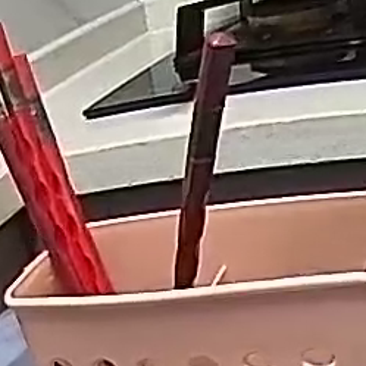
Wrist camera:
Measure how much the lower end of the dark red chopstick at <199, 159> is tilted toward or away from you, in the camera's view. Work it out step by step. Ends: lower <183, 288>; upper <221, 31>
Axis, upper to lower (right, down, forward): [-0.07, 0.76, 0.64]
Result: Away by 40 degrees
